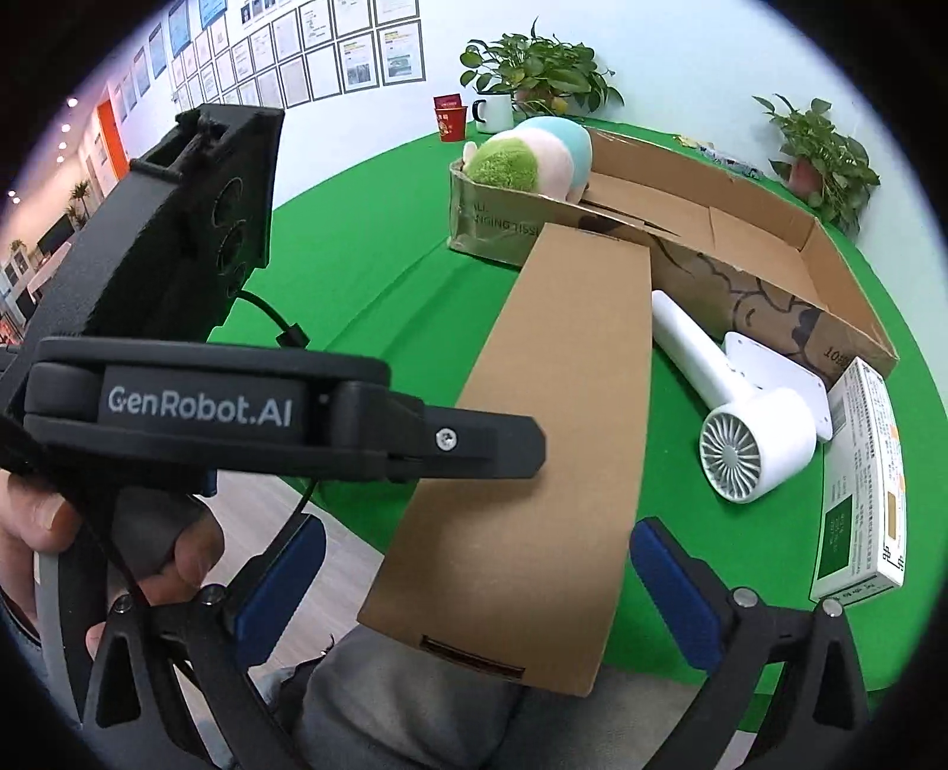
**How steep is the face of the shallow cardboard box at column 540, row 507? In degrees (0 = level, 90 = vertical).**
1°

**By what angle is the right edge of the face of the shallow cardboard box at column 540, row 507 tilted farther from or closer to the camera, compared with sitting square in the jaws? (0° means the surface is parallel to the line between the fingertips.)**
3° closer

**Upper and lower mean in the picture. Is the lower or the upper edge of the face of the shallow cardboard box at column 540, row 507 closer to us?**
lower

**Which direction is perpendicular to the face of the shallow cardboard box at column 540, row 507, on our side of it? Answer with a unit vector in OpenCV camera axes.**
[-0.05, -0.63, -0.78]

